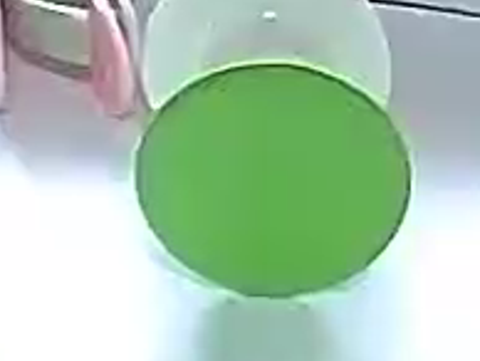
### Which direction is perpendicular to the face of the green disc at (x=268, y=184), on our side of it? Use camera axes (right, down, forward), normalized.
(-0.02, 0.54, -0.84)

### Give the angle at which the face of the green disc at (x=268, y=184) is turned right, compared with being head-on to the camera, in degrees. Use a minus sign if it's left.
0

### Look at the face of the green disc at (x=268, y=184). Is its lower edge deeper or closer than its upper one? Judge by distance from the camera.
deeper

